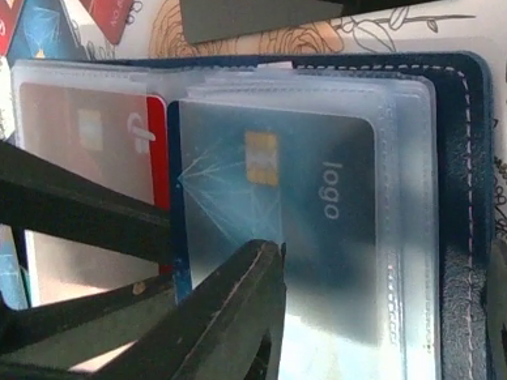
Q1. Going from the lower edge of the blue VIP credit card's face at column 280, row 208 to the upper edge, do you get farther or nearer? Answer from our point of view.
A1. Nearer.

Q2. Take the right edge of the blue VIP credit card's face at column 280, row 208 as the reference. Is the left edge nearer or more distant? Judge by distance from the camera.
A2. More distant.

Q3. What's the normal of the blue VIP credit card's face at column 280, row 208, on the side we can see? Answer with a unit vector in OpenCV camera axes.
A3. (-0.69, 0.28, -0.67)

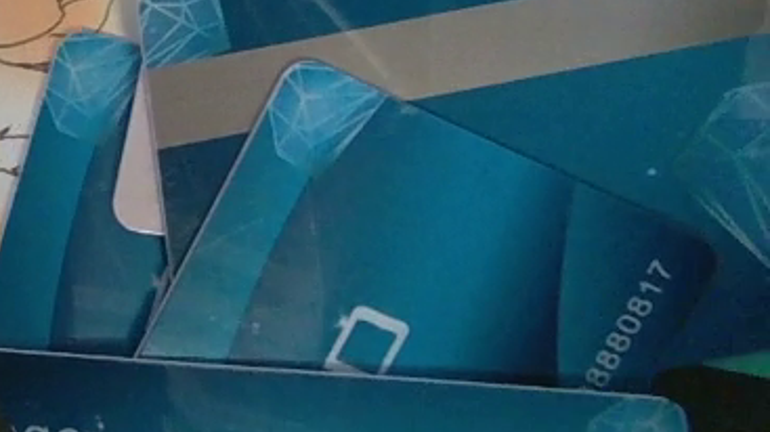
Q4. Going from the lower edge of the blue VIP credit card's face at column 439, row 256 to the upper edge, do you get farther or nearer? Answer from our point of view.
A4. Nearer.

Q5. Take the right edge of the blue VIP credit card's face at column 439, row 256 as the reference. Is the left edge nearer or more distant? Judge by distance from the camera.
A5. Nearer.

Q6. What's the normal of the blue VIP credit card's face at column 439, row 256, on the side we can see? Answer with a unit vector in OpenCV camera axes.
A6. (0.50, 0.26, -0.83)

